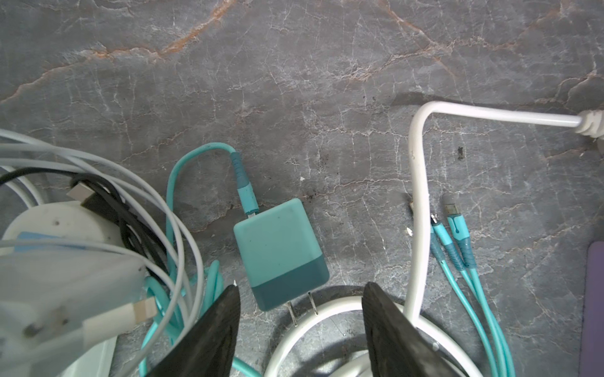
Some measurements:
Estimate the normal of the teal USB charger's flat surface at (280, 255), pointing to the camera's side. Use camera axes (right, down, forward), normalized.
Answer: [0.07, -0.10, -0.99]
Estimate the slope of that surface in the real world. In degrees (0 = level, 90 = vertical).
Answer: 2°
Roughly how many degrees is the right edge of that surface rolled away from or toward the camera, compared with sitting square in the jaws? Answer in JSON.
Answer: {"direction": "away", "degrees": 3}
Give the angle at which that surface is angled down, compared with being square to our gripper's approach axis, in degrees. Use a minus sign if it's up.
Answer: -35
